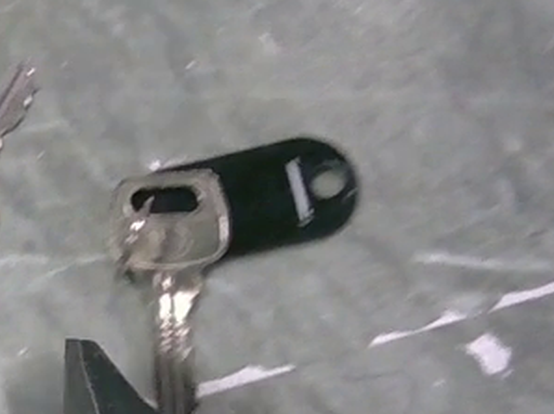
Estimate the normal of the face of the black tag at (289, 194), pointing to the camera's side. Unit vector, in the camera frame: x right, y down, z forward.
[0.17, -0.22, -0.96]
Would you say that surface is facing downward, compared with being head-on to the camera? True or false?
False.
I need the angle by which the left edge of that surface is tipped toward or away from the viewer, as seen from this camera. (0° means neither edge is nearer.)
11 degrees toward.
